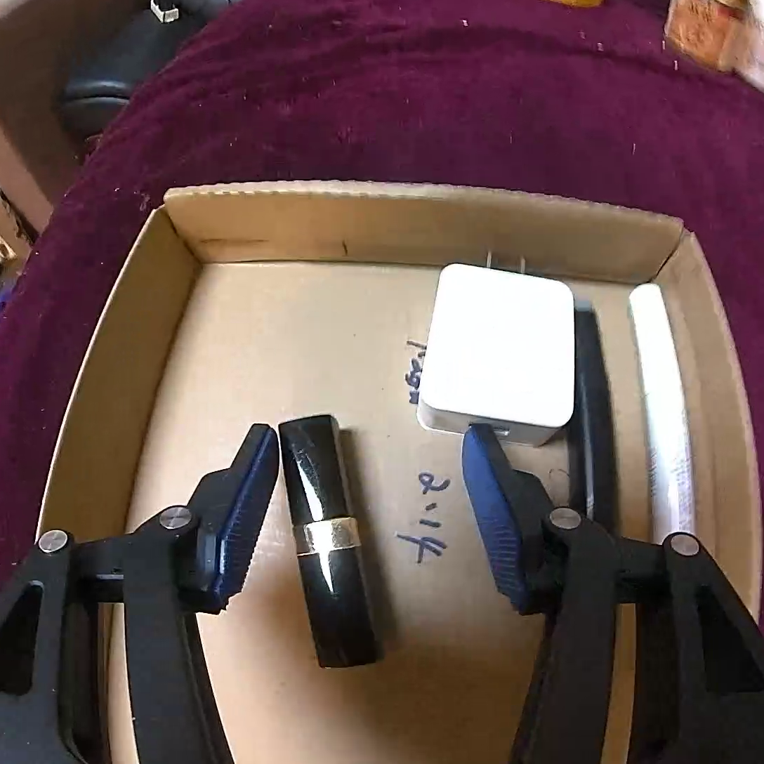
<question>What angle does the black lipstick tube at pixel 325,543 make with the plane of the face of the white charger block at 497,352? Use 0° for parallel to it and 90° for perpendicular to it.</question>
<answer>0°</answer>
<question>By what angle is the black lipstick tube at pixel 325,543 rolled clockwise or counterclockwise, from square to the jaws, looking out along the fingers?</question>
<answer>counterclockwise by 14°</answer>
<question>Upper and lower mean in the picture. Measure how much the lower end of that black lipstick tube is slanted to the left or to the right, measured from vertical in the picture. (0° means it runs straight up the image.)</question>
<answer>to the right by 11°</answer>
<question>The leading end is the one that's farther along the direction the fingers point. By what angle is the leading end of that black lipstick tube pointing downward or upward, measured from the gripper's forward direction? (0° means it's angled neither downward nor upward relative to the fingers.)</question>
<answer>upward by 48°</answer>
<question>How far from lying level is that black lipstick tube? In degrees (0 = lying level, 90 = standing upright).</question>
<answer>2°</answer>
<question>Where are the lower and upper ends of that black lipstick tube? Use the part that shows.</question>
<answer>351,666 and 304,417</answer>
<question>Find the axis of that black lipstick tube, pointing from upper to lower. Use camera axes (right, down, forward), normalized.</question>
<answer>[0.20, 0.93, -0.32]</answer>
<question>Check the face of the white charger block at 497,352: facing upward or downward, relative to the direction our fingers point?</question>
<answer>upward</answer>
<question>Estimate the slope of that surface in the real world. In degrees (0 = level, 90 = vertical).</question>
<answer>2°</answer>
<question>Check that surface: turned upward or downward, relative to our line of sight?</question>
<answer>upward</answer>
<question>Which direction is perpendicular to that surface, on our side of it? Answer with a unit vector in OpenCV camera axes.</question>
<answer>[-0.04, -0.32, -0.95]</answer>
